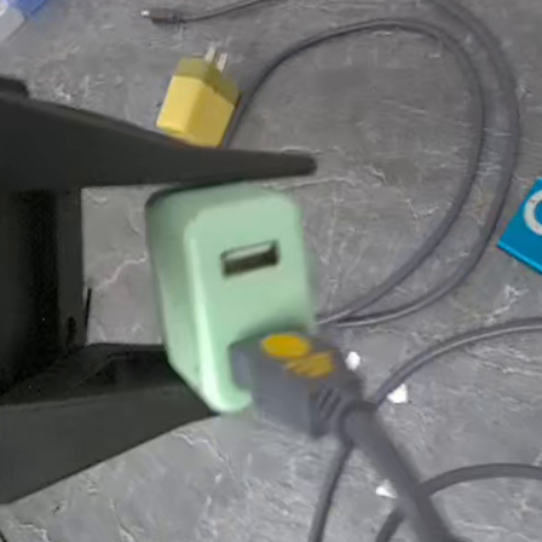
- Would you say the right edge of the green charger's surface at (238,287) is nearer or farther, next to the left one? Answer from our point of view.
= farther
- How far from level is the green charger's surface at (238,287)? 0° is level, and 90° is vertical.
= 51 degrees
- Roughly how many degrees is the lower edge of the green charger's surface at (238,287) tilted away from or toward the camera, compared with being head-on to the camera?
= away by 5 degrees
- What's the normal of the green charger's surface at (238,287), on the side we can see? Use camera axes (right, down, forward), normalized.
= x=0.32, y=0.07, z=-0.94
